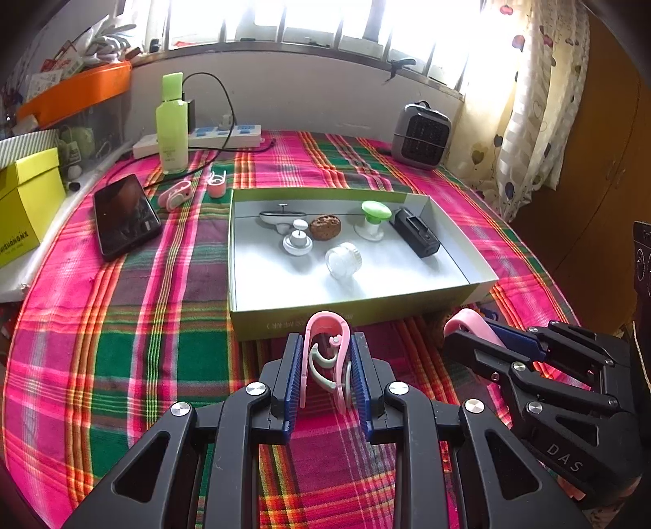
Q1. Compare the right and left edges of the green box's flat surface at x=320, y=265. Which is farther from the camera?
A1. Right.

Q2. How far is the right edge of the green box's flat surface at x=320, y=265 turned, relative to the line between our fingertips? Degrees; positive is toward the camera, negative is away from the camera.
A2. -9

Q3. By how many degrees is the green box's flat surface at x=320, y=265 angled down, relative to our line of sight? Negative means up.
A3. -44

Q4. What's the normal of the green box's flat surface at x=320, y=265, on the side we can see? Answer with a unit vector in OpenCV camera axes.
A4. [0.18, -0.68, -0.71]

